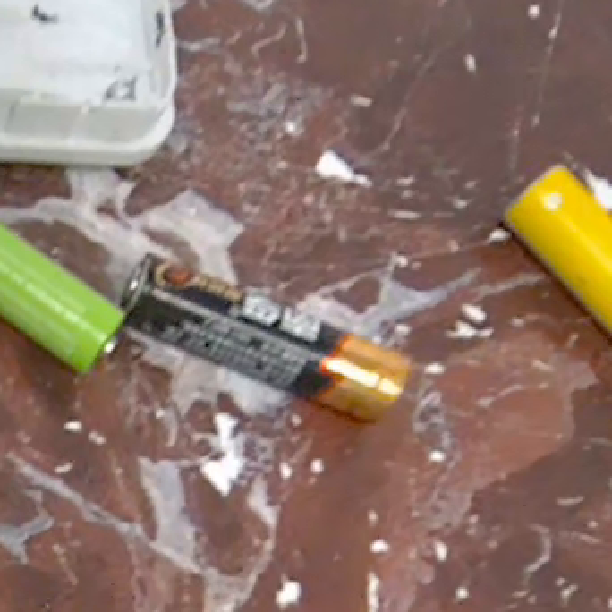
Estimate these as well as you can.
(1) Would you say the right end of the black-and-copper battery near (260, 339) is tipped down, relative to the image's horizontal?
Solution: yes
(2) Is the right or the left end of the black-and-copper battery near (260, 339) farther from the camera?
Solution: right
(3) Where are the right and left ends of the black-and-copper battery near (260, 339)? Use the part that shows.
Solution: (402, 395) and (126, 286)
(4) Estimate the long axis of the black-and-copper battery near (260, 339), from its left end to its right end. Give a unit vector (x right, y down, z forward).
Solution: [0.89, 0.39, 0.21]
